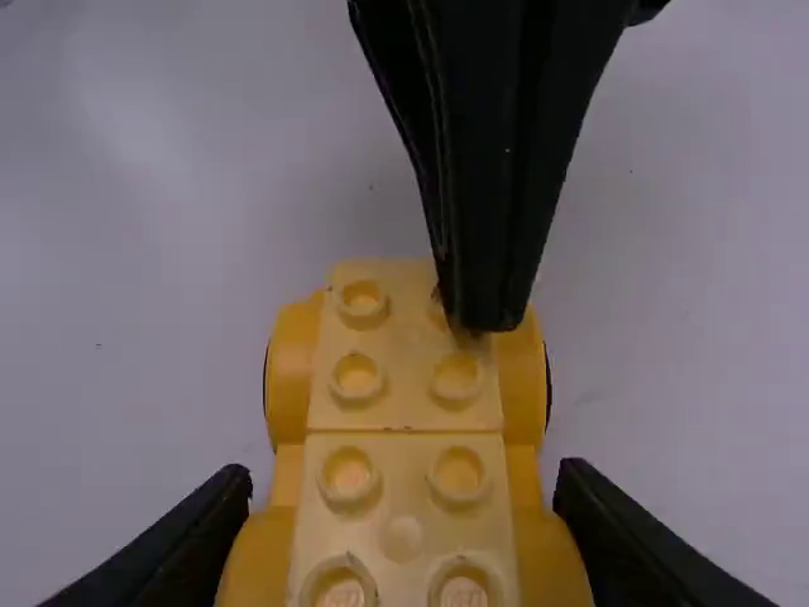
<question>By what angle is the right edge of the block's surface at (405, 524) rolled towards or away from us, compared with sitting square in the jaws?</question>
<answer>Away by 1 degree.</answer>
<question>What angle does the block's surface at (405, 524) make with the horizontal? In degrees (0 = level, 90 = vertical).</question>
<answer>4 degrees.</answer>
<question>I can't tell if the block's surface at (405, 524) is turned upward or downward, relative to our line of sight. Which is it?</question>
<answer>Up.</answer>
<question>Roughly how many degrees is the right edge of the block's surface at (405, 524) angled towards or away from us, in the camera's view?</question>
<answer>0 degrees.</answer>
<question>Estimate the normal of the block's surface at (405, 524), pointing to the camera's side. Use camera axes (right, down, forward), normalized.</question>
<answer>x=-0.01, y=-0.57, z=-0.82</answer>
